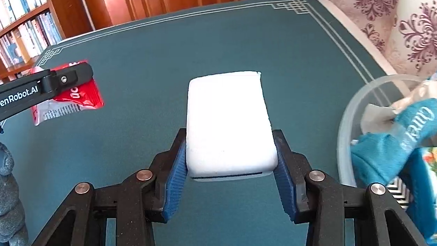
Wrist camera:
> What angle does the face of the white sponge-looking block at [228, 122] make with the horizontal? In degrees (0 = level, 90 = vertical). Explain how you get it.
Normal (right, down, forward): x=-0.14, y=-0.44, z=-0.89
Up: x=-0.15, y=-0.58, z=-0.80
Result: 9°
